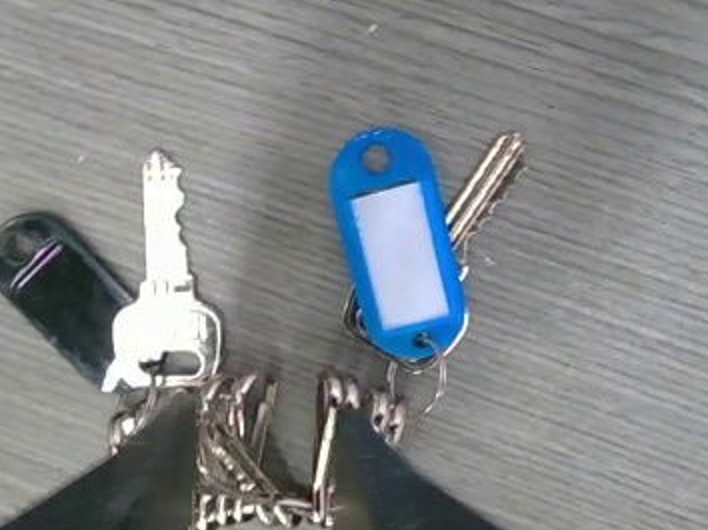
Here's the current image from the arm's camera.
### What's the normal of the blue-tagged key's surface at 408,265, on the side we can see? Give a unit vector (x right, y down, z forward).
(-0.06, 0.12, -0.99)

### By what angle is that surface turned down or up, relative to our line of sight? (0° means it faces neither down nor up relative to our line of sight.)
down by 7°

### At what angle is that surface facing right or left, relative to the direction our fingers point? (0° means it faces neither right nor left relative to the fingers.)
left by 12°

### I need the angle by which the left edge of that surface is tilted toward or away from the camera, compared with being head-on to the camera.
0°

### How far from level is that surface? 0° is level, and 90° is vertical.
4°

